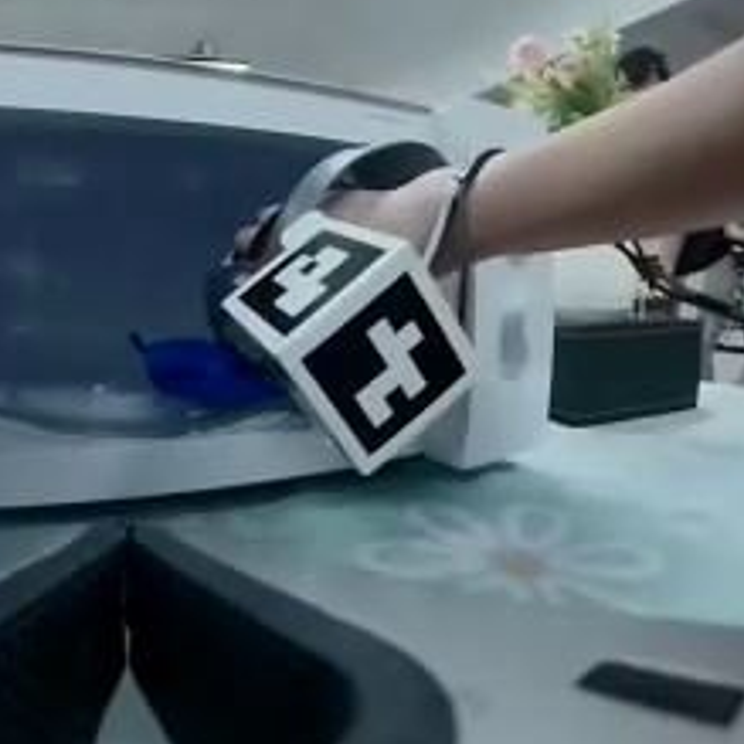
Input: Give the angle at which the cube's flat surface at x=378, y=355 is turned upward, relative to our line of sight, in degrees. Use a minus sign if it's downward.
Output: -17
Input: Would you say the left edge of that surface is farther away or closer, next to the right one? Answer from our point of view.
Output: closer
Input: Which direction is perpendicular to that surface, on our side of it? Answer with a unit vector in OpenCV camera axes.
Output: [0.46, 0.29, -0.84]
